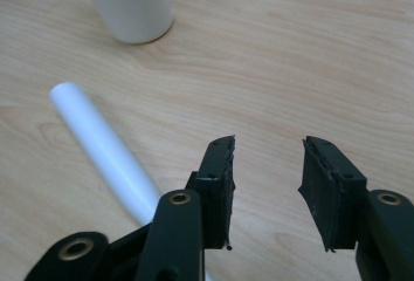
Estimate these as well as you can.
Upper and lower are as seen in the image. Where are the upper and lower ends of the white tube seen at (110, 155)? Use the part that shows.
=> (60, 84) and (155, 217)
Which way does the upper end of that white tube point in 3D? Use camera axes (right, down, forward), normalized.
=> x=-0.61, y=-0.62, z=0.49
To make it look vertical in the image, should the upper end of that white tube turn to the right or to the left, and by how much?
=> turn it to the right by 35 deg
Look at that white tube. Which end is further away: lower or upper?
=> the upper end
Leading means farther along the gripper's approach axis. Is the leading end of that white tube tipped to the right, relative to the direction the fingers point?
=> no
